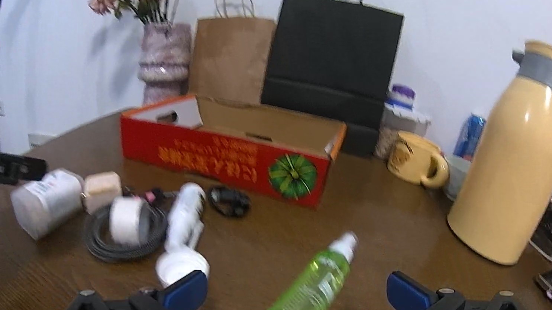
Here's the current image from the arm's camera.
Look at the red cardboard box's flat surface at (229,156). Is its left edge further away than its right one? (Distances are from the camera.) yes
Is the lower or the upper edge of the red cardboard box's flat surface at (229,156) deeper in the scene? lower
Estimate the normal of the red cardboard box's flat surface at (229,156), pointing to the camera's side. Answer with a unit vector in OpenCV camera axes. [-0.30, 0.33, -0.89]
